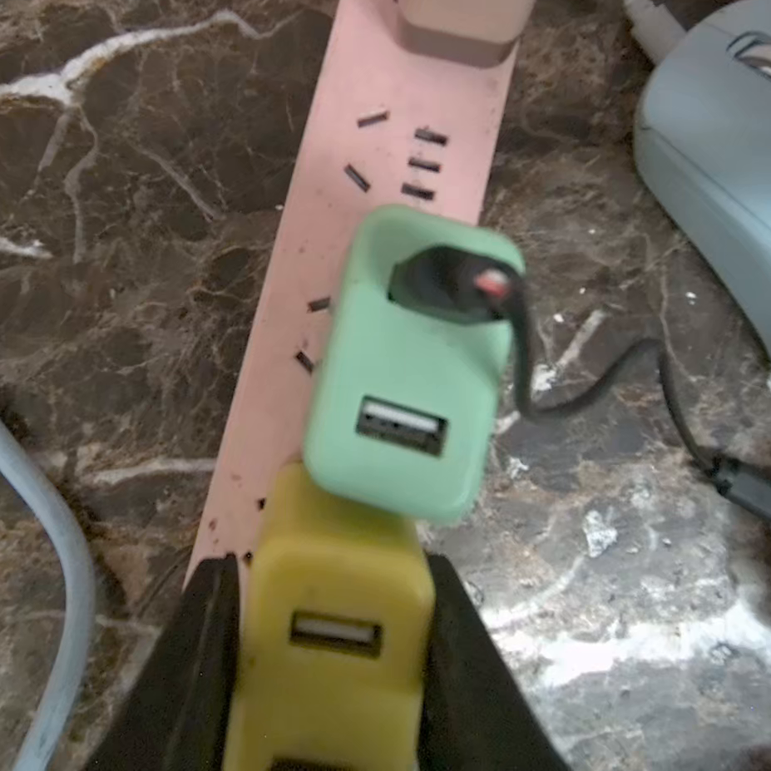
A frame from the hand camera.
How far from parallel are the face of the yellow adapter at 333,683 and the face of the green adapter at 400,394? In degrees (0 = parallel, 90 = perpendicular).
2°
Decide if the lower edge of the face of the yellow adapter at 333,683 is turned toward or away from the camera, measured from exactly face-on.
away from the camera
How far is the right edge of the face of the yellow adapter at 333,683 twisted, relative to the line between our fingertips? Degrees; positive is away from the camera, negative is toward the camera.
-1
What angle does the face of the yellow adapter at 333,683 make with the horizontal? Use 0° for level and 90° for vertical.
5°
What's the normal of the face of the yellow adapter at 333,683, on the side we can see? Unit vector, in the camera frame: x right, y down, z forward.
x=0.10, y=0.15, z=-0.98
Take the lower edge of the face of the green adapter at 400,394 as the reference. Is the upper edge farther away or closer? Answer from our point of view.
closer
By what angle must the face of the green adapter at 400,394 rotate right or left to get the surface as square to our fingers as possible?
turn it 3° right
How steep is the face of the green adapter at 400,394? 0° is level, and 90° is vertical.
4°
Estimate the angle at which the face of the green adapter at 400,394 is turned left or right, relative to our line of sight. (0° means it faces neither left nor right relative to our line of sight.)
5° right
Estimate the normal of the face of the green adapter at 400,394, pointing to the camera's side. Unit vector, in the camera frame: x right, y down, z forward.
x=0.07, y=0.14, z=-0.99
